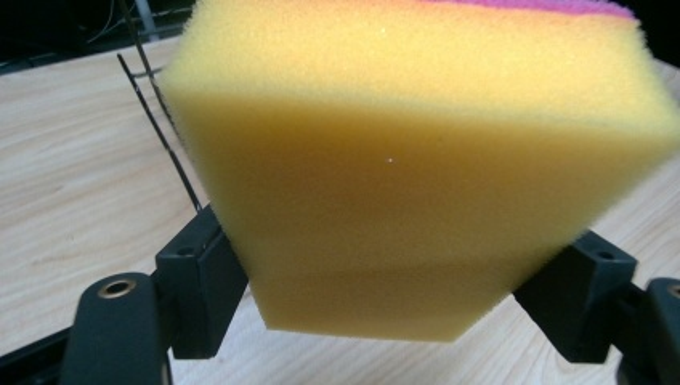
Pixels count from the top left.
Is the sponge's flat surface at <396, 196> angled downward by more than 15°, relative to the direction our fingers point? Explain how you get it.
Normal (right, down, forward): [-0.07, 0.80, -0.60]
Fingers: [0.00, -0.30, 0.95]
Result: Yes.
